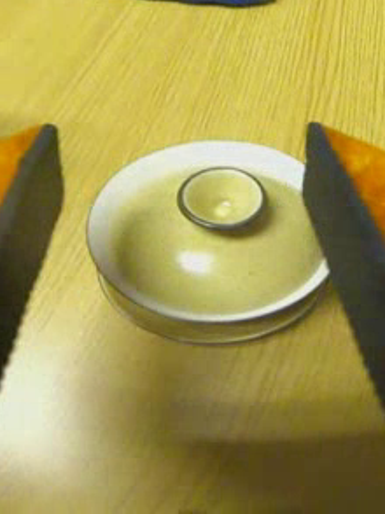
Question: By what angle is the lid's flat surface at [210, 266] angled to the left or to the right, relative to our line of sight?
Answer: 2° left

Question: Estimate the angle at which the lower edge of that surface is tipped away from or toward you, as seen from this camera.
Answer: 13° toward

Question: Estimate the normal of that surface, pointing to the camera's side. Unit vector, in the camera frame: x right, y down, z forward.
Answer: x=-0.05, y=-0.25, z=-0.97

